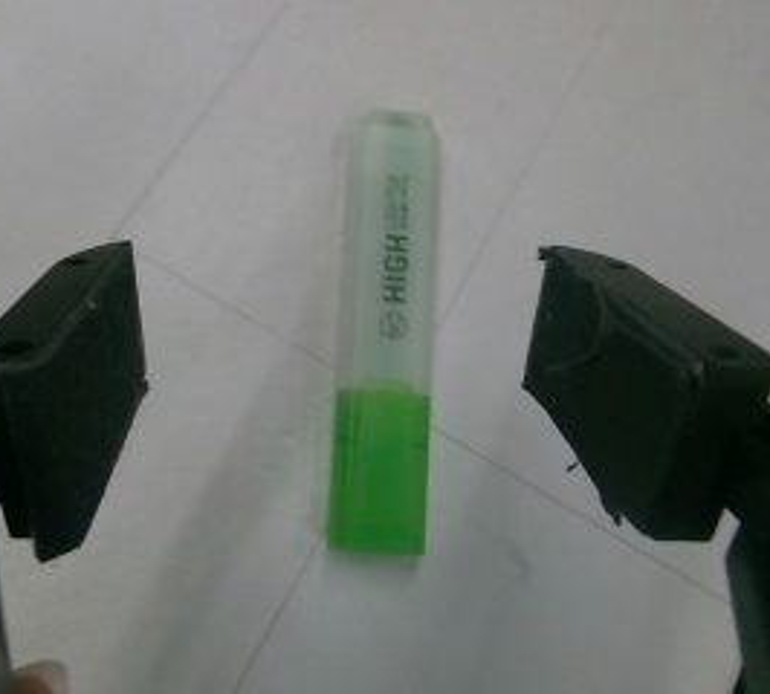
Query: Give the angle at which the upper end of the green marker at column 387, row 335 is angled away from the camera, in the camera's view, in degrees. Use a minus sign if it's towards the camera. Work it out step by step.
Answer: Ends: upper column 400, row 114; lower column 375, row 552
Axis, lower to upper (right, down, forward): (0.05, -0.94, 0.33)
Result: 23
